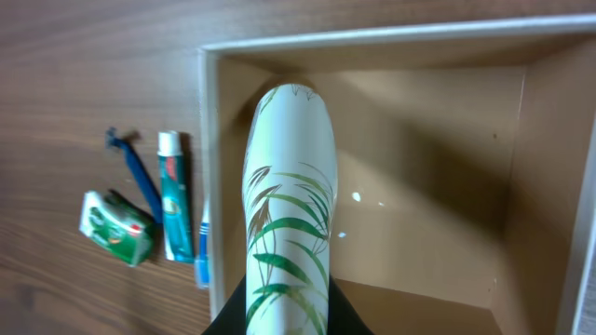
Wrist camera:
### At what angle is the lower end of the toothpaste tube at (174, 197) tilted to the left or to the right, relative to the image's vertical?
5 degrees to the right

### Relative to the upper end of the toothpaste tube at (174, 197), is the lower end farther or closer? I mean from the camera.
farther

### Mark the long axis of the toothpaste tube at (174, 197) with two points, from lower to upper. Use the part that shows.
(180, 265) and (168, 131)

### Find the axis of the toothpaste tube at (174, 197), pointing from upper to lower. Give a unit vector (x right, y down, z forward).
x=-0.03, y=0.96, z=0.27

